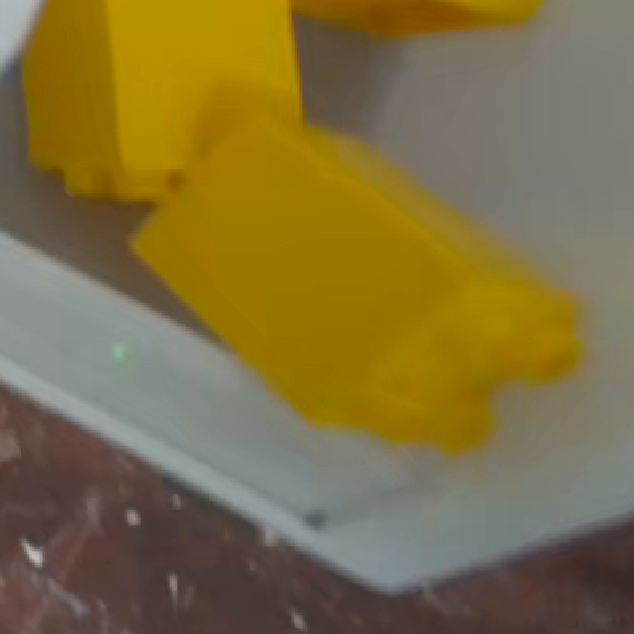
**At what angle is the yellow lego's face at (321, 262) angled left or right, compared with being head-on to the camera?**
Left by 24°.

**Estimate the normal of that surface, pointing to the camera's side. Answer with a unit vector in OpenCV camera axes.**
[-0.41, -0.10, -0.91]

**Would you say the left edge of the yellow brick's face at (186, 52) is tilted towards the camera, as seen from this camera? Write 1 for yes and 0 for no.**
1

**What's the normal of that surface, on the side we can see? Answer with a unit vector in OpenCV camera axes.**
[0.58, 0.12, -0.80]

